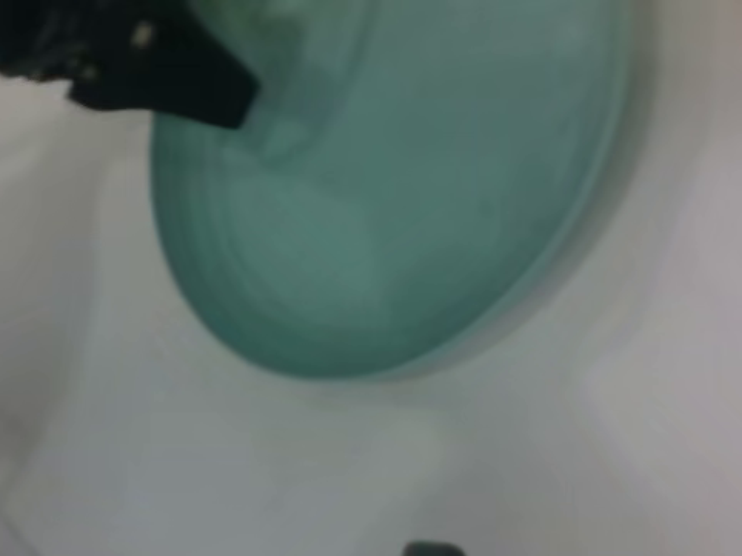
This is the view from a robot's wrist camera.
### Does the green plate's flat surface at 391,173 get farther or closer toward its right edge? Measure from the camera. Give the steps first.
Normal (right, down, forward): [-0.56, -0.16, -0.81]
Result: Closer.

